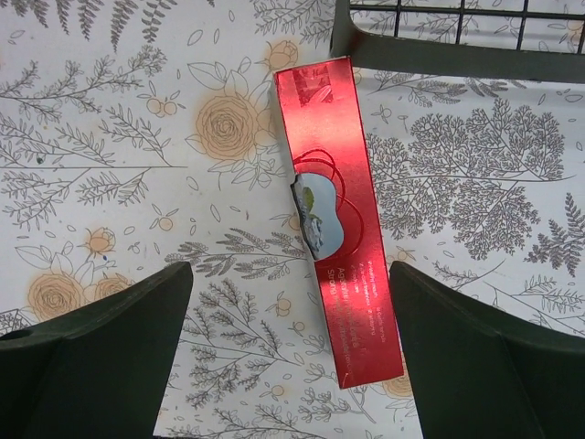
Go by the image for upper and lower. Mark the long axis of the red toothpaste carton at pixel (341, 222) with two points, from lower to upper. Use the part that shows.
(376, 383) and (306, 65)
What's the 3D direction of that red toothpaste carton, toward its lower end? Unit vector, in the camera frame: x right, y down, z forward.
(0.24, 0.96, 0.15)
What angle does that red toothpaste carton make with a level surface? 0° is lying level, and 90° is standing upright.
1°
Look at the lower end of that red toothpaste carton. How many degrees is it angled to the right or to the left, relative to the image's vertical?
Right by 13°
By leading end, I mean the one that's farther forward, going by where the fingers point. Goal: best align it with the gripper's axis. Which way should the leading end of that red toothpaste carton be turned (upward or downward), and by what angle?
Turn it down by 50°
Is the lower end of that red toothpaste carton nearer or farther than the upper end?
Farther
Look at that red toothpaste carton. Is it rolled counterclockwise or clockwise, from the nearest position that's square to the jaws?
CCW
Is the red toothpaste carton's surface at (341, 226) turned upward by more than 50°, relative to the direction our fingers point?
No
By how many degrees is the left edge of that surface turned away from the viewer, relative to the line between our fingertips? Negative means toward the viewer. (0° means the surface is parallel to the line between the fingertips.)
-2
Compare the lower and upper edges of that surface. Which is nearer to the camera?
Upper
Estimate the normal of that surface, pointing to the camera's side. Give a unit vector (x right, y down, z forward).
(0.03, 0.16, -0.99)
